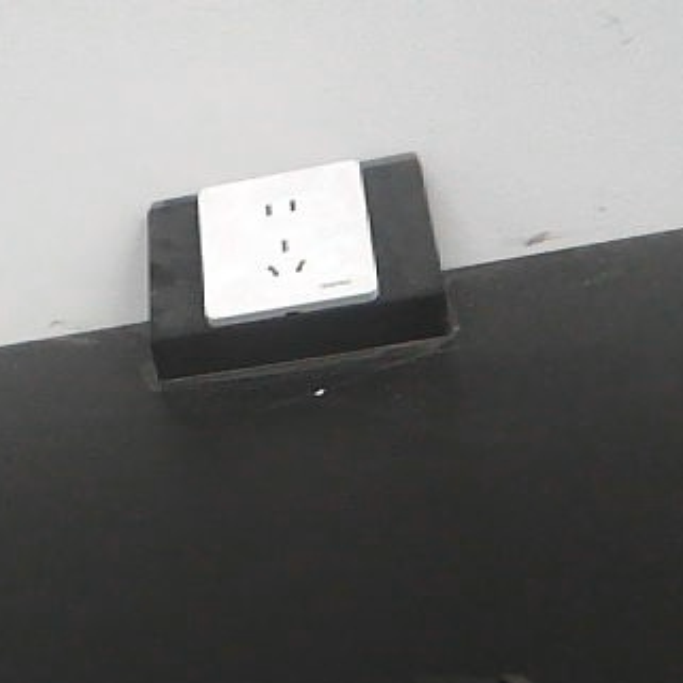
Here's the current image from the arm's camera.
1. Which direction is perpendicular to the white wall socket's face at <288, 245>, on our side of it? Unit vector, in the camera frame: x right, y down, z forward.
[-0.13, -0.57, -0.81]
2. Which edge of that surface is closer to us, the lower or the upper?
lower
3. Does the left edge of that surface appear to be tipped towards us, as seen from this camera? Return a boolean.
false
